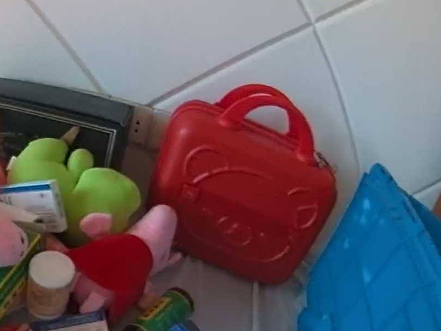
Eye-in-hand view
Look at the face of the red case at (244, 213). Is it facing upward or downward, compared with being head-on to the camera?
down

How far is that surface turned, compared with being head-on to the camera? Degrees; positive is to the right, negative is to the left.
4

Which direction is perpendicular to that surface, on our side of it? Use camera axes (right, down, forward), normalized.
(0.02, 0.39, -0.92)

